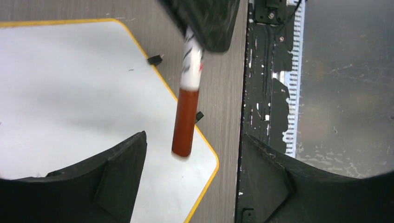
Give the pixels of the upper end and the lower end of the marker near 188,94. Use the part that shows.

197,28 and 180,157

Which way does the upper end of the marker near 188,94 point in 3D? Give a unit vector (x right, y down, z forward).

(0.14, -0.94, -0.30)

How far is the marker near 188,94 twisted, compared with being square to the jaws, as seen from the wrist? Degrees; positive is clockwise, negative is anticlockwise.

10

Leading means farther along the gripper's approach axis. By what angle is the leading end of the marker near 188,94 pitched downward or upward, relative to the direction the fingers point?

Up by 58°.

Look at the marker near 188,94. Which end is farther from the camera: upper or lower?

Lower.

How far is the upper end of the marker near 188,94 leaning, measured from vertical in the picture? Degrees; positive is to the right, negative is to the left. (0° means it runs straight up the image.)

8

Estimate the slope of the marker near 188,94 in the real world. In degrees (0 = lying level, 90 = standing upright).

17°.

